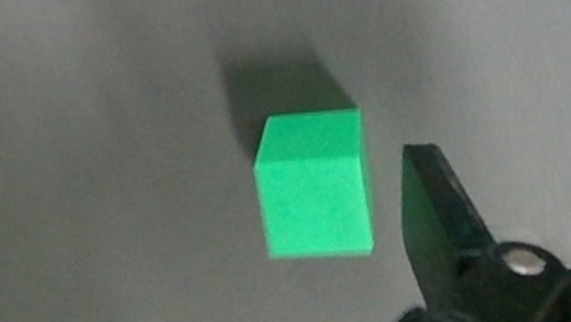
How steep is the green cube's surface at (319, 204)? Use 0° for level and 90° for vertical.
4°
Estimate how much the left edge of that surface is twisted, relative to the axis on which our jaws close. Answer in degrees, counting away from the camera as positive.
11
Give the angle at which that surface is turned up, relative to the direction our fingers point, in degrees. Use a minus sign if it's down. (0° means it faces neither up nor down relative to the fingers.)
-3
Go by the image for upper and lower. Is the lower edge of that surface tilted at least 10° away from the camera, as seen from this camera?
yes
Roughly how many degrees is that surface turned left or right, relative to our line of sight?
6° left
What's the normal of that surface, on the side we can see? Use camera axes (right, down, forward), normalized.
[-0.13, 0.44, -0.89]
